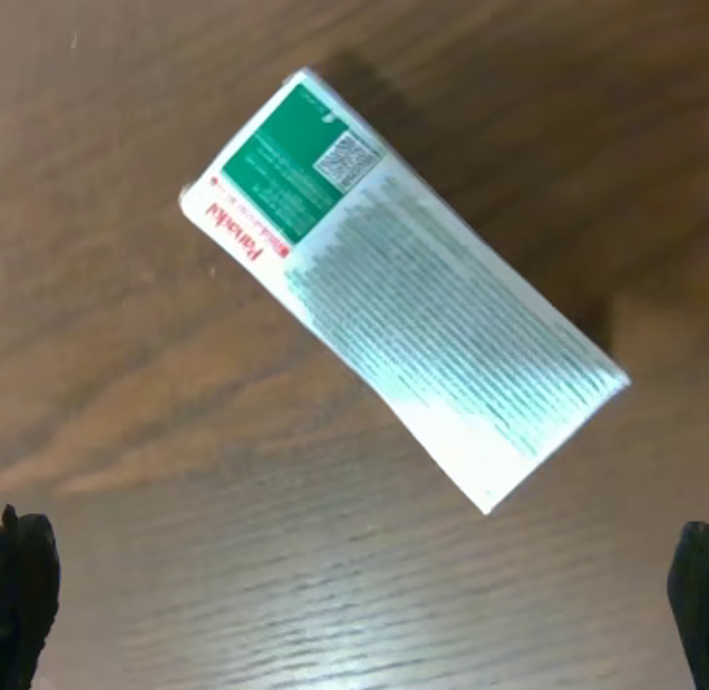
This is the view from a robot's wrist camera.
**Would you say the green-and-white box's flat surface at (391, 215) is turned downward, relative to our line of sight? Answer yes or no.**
no

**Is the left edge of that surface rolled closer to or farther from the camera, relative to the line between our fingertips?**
farther from the camera

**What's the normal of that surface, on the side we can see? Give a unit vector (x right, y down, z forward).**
(-0.22, -0.12, -0.97)

